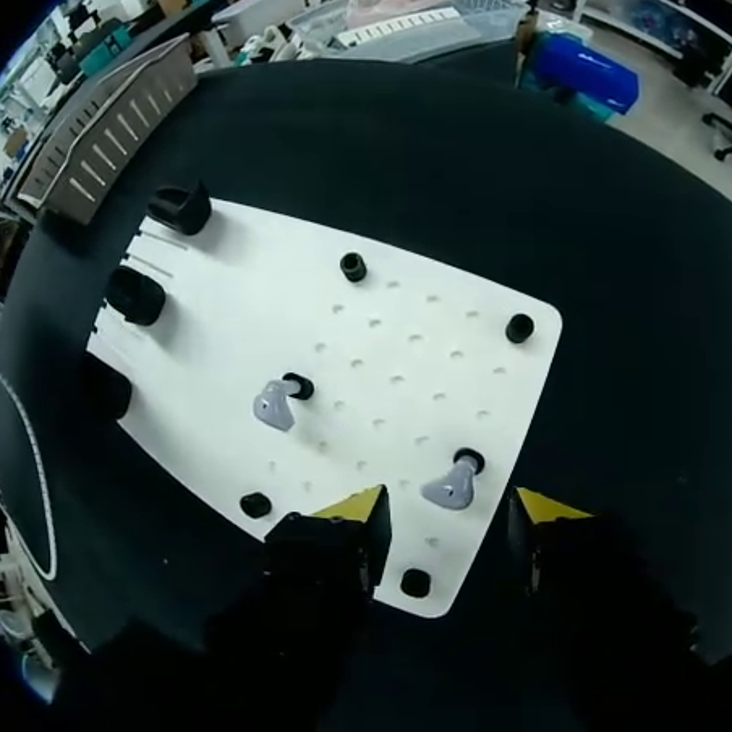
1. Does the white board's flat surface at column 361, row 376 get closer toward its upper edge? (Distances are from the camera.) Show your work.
Normal (right, down, forward): (-0.22, -0.18, -0.96)
Result: no
